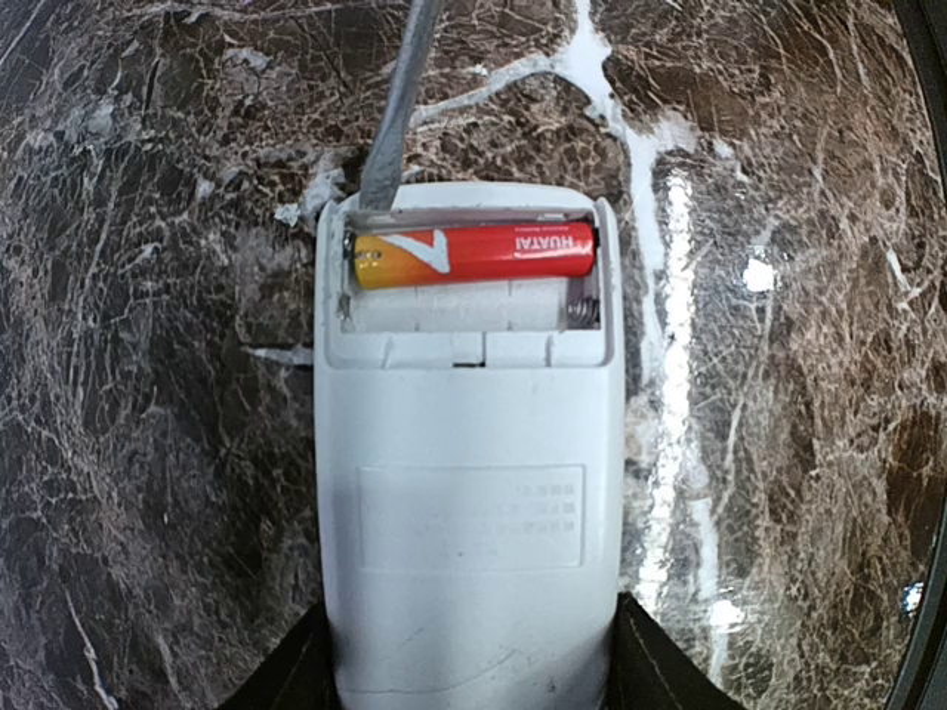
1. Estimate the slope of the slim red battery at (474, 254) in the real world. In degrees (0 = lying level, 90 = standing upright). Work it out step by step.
Ends: right (594, 249); left (354, 263)
Axis, left to right (right, down, forward): x=1.00, y=-0.06, z=0.03
Up: x=-0.04, y=-0.05, z=-1.00
Result: 3 deg
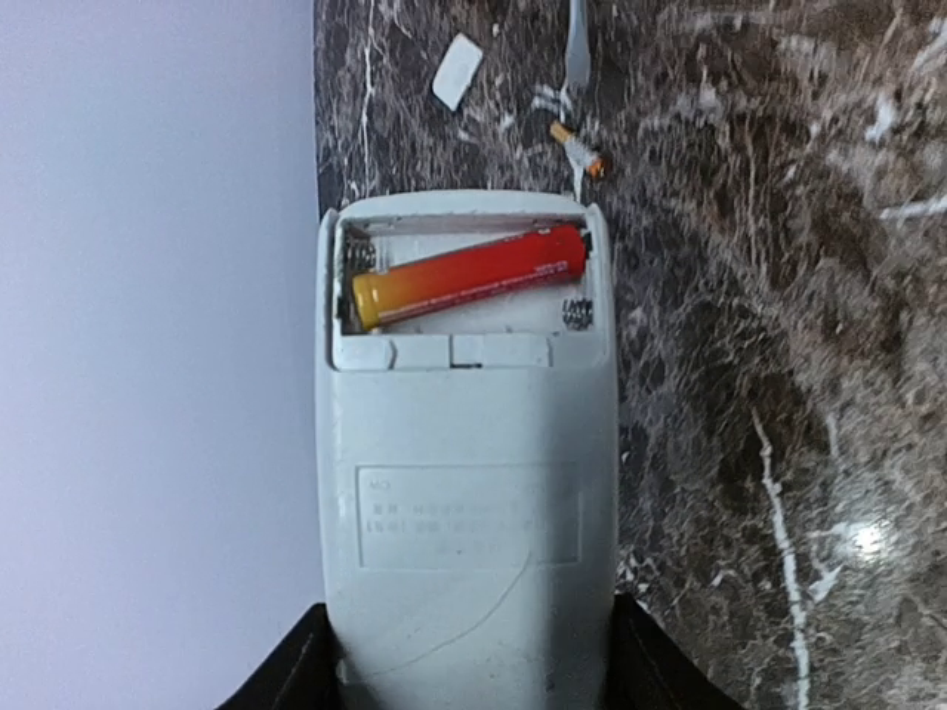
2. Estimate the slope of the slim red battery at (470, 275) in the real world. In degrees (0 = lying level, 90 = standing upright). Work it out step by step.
Ends: left (356, 305); right (586, 247)
Axis, right to left (right, down, forward): x=-0.97, y=0.26, z=-0.05
Up: x=-0.79, y=0.11, z=-0.60
Result: 55 deg
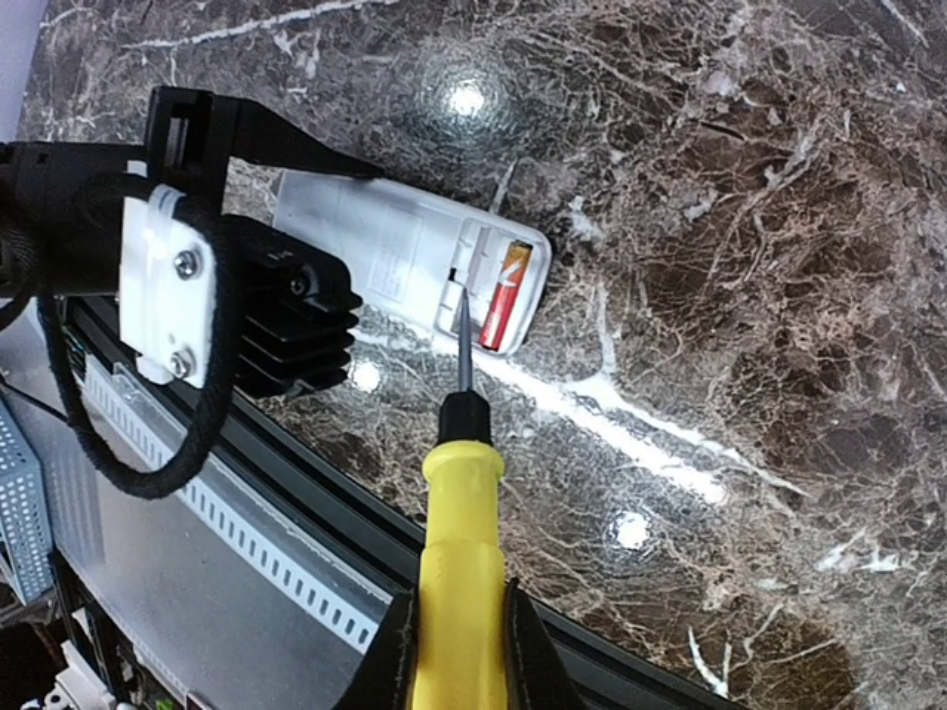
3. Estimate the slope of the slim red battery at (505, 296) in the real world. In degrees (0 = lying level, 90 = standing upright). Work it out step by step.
Ends: upper (523, 243); lower (487, 348)
Axis, lower to upper (right, down, forward): x=0.30, y=-0.89, z=-0.36
Up: x=-0.37, y=0.20, z=-0.91
Result: 2 deg
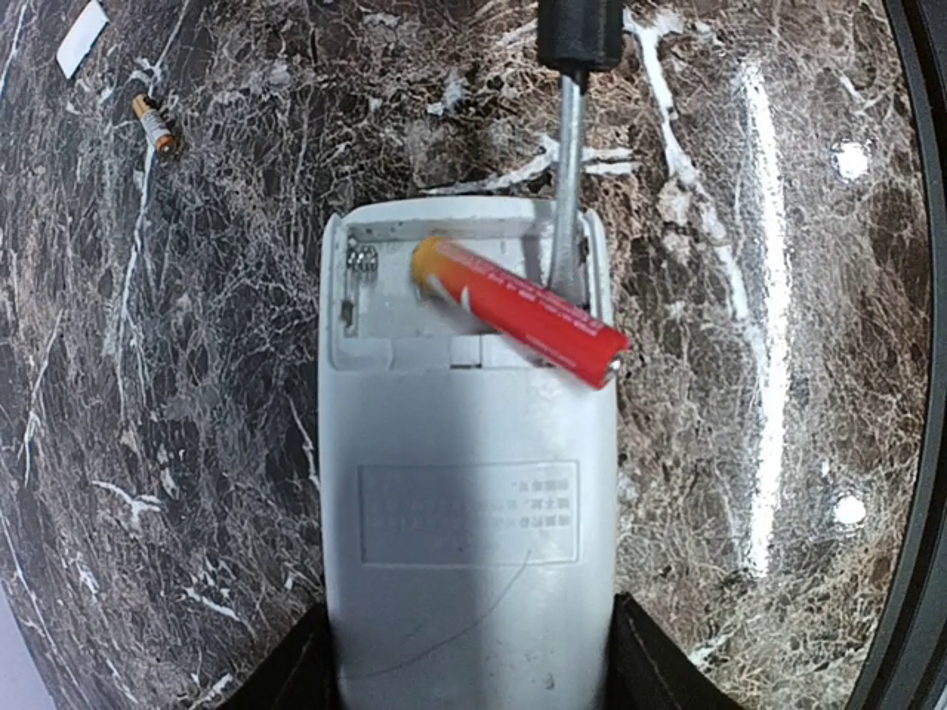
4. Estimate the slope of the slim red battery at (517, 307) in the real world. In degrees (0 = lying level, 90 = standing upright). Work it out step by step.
Ends: right (618, 365); left (415, 251)
Axis, left to right (right, down, forward): x=0.76, y=0.48, z=-0.44
Up: x=-0.26, y=0.11, z=-0.96
Result: 16 deg
